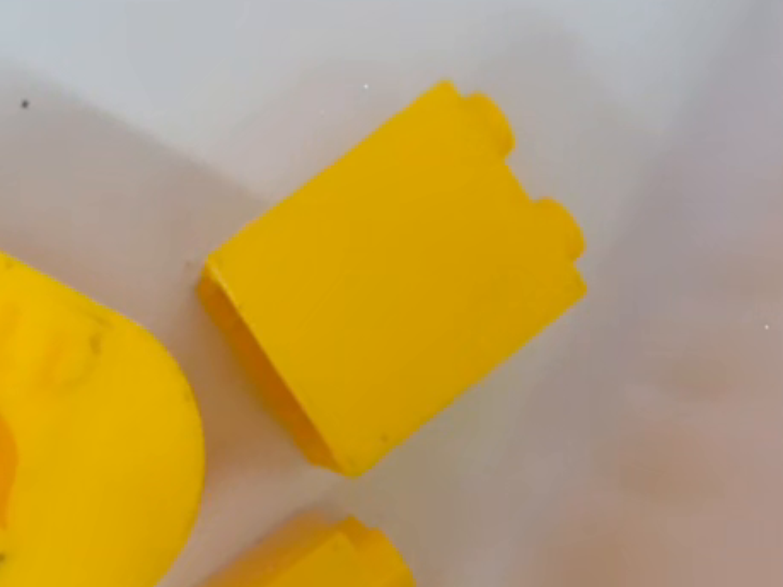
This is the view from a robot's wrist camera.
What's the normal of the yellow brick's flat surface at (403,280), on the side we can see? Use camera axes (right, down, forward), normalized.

x=0.22, y=-0.10, z=-0.97

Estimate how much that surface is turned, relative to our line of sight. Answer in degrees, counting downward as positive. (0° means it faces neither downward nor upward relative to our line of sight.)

-6

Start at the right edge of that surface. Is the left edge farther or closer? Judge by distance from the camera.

closer

